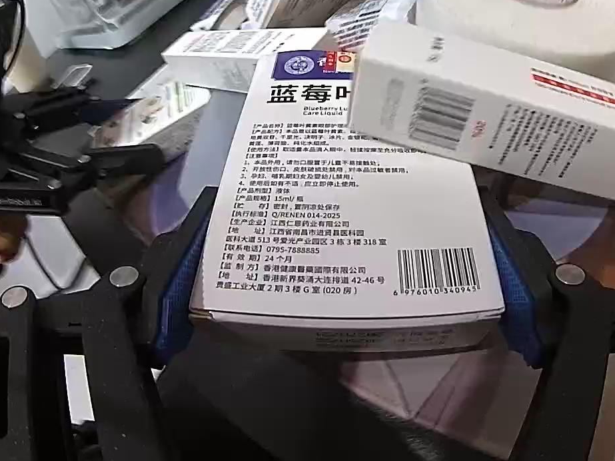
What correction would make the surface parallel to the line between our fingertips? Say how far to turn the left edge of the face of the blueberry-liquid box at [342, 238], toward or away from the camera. turn it 2 degrees away from the camera
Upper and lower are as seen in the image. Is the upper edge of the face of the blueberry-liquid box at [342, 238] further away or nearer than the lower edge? further away
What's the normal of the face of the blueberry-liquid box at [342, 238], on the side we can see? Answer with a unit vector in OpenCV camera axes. x=-0.03, y=-0.51, z=-0.86
